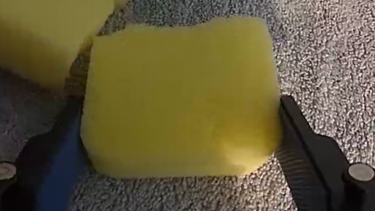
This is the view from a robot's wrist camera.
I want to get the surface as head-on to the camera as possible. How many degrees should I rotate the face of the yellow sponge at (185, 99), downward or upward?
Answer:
Turn it 24 degrees down
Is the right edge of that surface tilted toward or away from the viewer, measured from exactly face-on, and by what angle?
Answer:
4 degrees away
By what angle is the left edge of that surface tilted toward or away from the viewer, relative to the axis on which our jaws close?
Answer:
3 degrees toward
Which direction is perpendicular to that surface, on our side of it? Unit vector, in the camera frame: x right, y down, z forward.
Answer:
[0.07, -0.40, -0.91]
